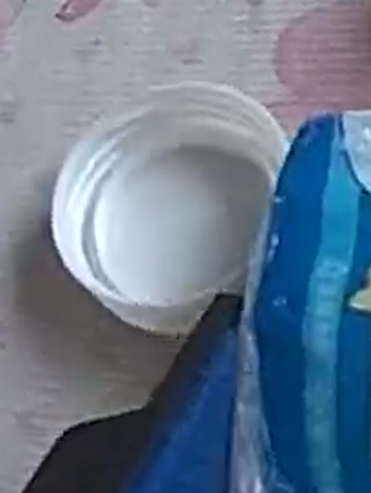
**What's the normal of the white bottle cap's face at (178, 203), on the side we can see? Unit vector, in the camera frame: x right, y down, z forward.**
[-0.33, -0.43, -0.84]

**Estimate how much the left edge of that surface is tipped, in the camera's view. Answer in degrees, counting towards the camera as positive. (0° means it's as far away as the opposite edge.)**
-22

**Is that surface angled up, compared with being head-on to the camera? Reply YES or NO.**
YES

